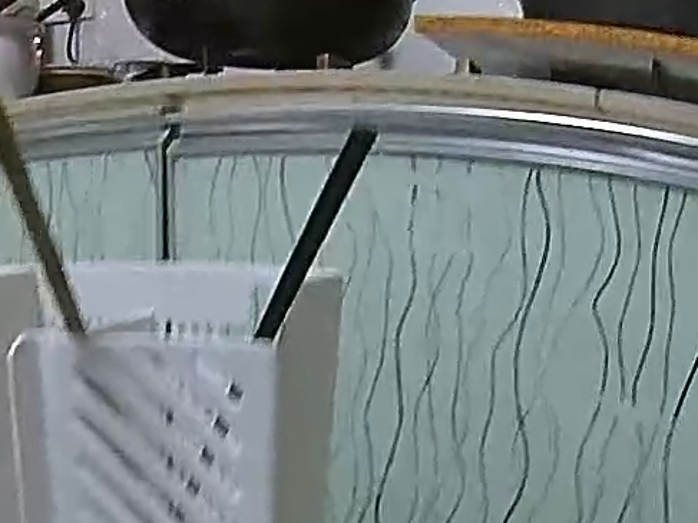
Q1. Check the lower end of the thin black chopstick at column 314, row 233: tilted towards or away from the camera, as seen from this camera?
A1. away

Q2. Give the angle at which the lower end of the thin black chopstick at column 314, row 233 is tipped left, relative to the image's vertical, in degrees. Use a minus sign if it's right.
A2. 26

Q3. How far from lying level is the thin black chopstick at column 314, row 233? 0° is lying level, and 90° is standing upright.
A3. 52 degrees

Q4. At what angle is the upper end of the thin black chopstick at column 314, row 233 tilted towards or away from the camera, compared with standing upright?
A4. towards by 34 degrees

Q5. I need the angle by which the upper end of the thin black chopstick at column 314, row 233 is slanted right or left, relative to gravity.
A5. right by 22 degrees

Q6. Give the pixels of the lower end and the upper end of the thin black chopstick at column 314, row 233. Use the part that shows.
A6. column 262, row 341 and column 367, row 126

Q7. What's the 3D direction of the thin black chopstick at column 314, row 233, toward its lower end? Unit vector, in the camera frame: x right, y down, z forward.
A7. (-0.39, 0.73, 0.56)

